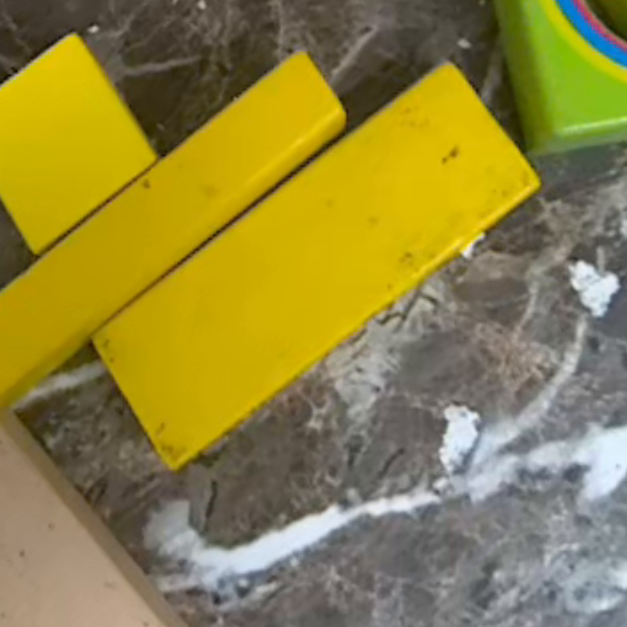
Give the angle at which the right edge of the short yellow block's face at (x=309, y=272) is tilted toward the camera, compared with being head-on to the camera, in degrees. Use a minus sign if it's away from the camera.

1

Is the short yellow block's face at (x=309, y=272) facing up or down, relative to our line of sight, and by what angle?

Up by 2 degrees

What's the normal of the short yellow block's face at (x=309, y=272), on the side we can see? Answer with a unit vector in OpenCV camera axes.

x=-0.02, y=0.00, z=-1.00

